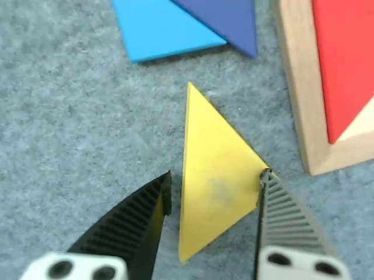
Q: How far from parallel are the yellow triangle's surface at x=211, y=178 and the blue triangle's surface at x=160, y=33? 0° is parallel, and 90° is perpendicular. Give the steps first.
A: Normal (right, down, forward): (0.02, 0.41, -0.91)
Other normal: (0.03, 0.45, -0.89)
Result: 2°
